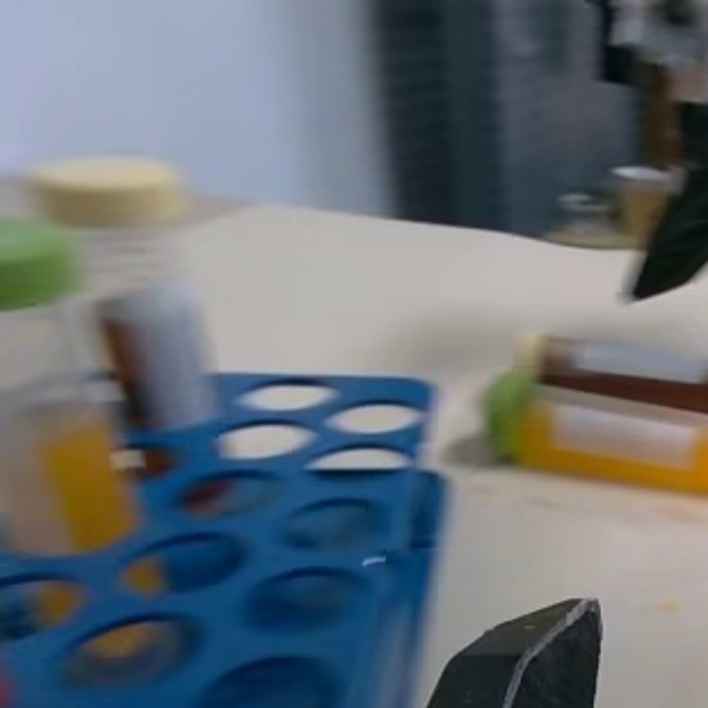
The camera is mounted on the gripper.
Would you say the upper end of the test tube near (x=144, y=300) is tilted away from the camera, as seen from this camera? no
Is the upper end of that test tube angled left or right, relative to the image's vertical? left
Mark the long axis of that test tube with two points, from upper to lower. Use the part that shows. (x=104, y=159) and (x=181, y=428)
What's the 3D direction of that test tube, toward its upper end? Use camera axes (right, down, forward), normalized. [-0.11, -0.93, -0.35]
